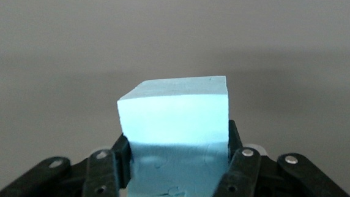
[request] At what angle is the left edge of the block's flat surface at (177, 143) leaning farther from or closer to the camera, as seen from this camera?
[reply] 9° farther
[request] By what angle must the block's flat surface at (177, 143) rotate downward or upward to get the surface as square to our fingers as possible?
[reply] turn it 1° up
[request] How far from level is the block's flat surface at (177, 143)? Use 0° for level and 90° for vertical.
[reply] 6°
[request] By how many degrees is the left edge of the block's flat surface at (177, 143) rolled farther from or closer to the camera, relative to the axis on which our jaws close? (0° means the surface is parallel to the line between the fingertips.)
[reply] 4° farther
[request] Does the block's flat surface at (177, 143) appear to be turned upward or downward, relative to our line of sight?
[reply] down
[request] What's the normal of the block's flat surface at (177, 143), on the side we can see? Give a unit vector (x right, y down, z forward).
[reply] [-0.16, 0.29, -0.94]
